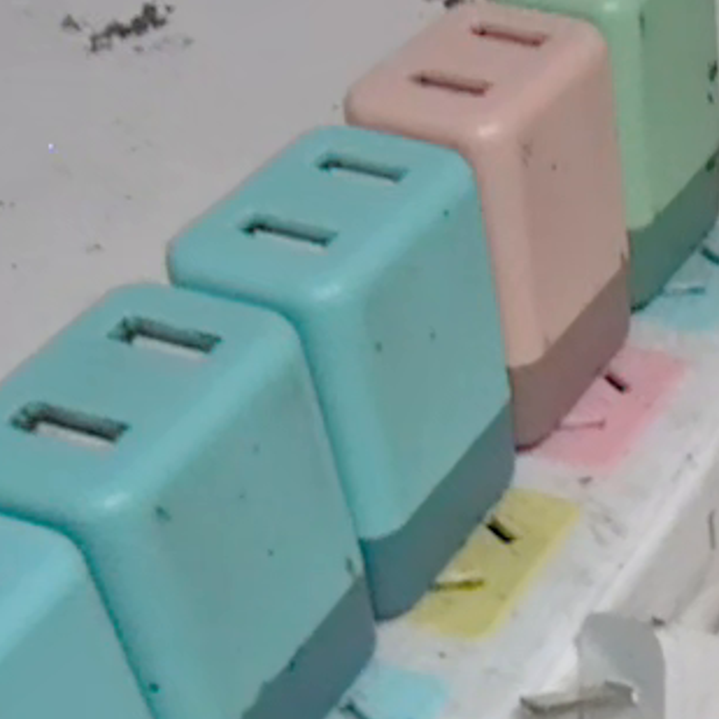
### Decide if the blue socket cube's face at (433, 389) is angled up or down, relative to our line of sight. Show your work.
Normal (right, down, forward): (0.84, 0.14, -0.52)
Result: down

